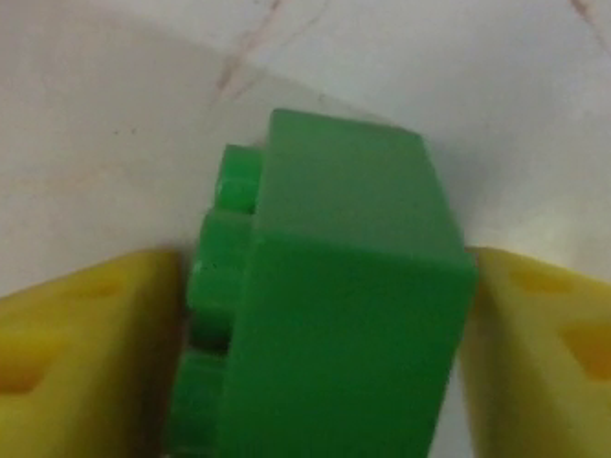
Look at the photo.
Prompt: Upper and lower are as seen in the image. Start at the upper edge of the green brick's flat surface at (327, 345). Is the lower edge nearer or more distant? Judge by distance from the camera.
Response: more distant

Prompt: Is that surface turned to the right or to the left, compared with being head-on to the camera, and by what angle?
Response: to the right by 2°

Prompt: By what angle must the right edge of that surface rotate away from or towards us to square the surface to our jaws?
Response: 0°

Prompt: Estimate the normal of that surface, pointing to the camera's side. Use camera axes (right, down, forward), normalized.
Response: [0.00, 0.54, -0.84]

